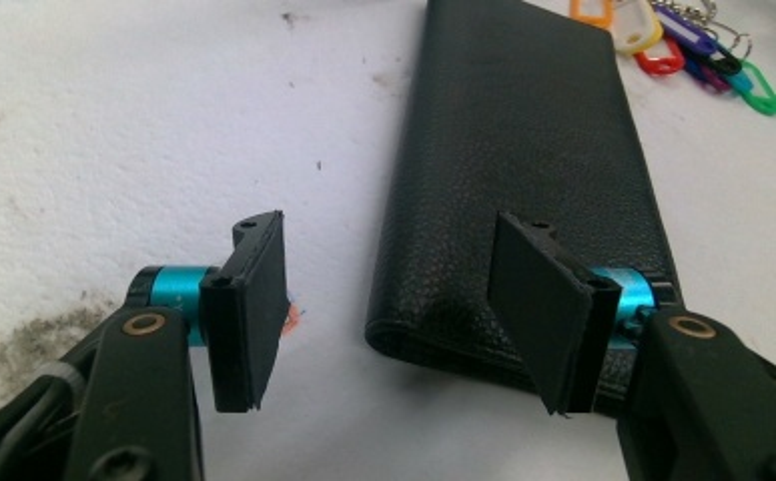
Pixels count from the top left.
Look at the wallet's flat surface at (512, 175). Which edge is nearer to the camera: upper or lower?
the lower edge
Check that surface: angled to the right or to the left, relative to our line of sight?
to the right
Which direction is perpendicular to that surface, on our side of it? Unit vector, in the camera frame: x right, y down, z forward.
x=0.25, y=-0.52, z=-0.82
